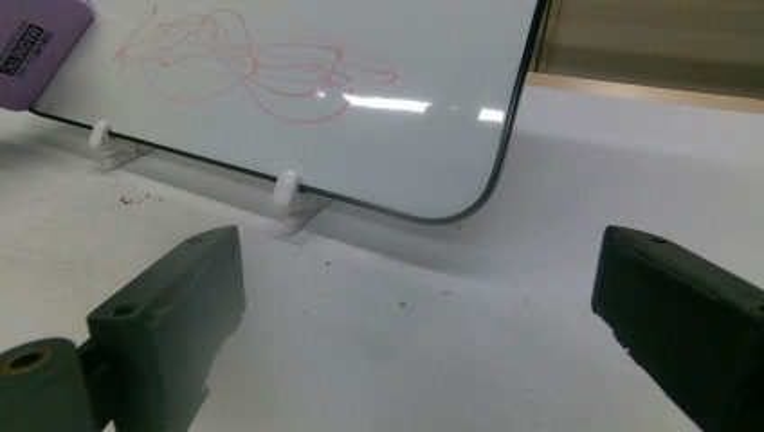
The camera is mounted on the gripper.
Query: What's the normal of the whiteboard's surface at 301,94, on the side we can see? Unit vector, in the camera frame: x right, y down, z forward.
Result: (-0.36, -0.07, -0.93)
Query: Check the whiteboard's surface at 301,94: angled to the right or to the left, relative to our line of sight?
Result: left
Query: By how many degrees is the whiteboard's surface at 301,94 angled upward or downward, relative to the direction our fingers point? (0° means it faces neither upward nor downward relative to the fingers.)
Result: 22 degrees up
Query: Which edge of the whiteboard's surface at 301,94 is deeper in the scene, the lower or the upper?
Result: upper
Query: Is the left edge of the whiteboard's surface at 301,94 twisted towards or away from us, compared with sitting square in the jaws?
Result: away
